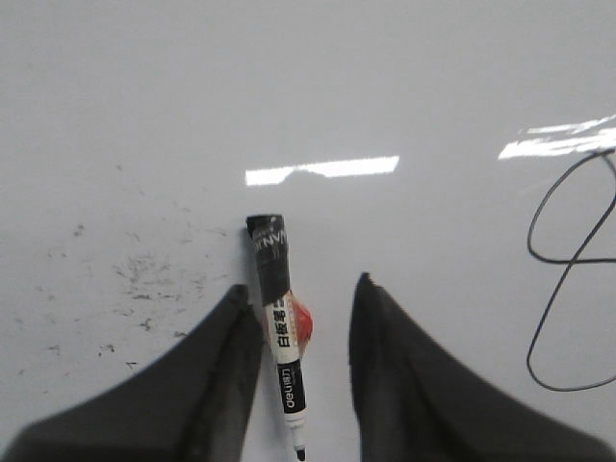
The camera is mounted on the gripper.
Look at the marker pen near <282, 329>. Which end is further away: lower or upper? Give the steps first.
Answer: Ends: upper <264, 214>; lower <303, 460>
Axis, lower to upper (right, down, forward): x=-0.15, y=-0.98, z=-0.08
Result: lower
